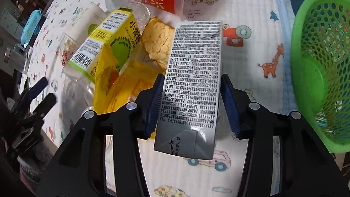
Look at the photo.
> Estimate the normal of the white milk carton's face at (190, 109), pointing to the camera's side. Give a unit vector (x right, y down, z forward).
[-0.31, -0.20, -0.93]
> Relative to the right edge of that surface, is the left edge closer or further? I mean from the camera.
further
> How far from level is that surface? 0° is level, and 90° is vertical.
5°
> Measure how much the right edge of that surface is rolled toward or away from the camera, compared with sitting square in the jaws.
12° toward the camera
